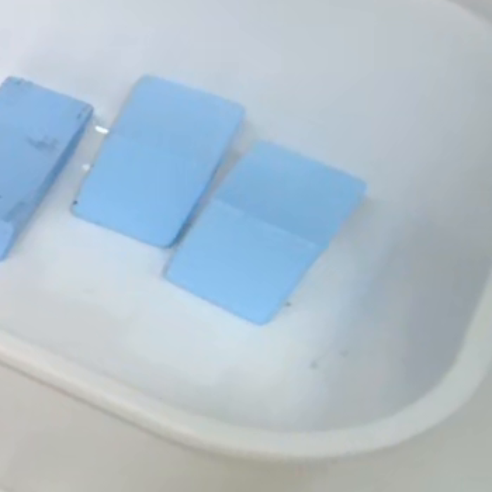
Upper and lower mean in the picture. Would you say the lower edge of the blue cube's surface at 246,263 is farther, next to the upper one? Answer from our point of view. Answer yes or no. Yes.
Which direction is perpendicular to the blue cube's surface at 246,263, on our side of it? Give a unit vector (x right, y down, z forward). (-0.31, 0.51, -0.80)
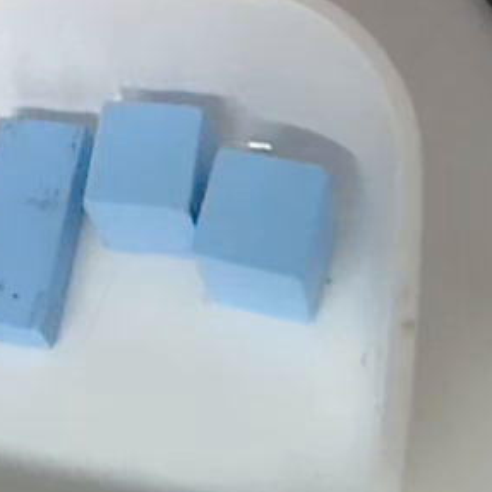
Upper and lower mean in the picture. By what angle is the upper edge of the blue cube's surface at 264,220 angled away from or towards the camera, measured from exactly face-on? Away by 25°.
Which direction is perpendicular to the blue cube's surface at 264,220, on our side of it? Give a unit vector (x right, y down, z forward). (-0.12, -0.40, -0.91)
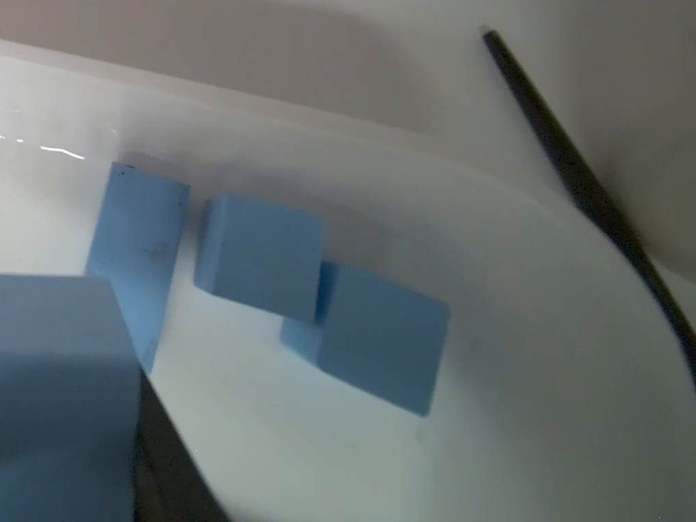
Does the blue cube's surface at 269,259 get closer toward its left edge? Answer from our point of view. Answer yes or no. Yes.
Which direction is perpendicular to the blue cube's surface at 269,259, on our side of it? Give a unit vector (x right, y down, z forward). (0.38, 0.01, -0.93)
